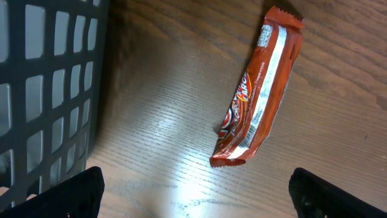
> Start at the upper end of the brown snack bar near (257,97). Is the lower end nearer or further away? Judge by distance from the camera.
further away
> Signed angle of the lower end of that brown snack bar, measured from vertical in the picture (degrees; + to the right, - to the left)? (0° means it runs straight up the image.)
-22
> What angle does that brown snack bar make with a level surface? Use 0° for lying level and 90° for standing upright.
1°
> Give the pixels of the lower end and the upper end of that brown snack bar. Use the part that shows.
(227,173) and (292,10)
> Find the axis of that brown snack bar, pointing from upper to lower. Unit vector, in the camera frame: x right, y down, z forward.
[-0.28, 0.91, 0.30]
